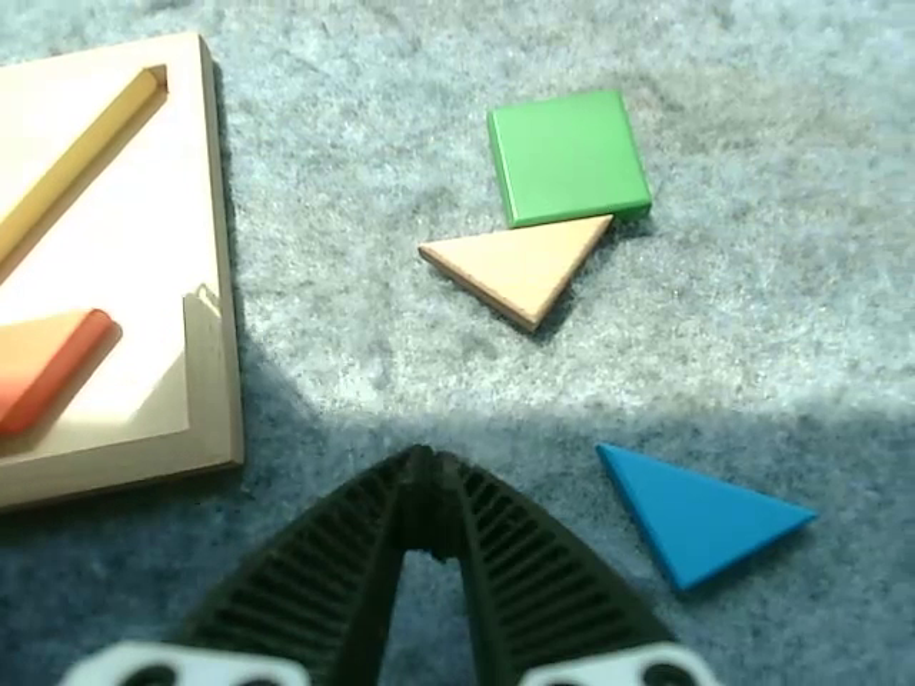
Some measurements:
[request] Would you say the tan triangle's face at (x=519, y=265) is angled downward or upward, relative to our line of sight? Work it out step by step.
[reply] Normal (right, down, forward): (-0.04, -0.30, -0.95)
Result: Upward.
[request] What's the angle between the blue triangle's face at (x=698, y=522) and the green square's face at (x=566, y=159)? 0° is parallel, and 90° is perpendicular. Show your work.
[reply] Normal (right, down, forward): (-0.05, -0.31, -0.95)
Other normal: (-0.06, -0.29, -0.95)
Result: 1 degree.
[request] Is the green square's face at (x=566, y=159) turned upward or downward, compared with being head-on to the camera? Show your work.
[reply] Normal (right, down, forward): (-0.06, -0.29, -0.95)
Result: Upward.
